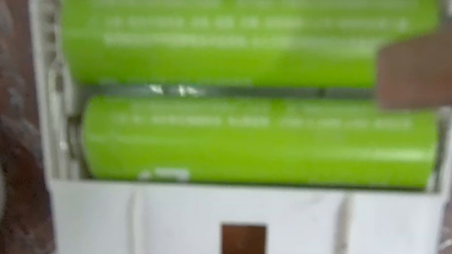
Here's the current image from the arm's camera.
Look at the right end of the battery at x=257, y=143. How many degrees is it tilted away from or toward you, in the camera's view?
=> 6° toward
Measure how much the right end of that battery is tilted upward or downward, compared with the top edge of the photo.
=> 3° down
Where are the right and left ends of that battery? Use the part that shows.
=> x=437, y=153 and x=79, y=134
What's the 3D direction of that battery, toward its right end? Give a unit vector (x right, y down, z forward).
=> x=0.99, y=0.04, z=-0.15
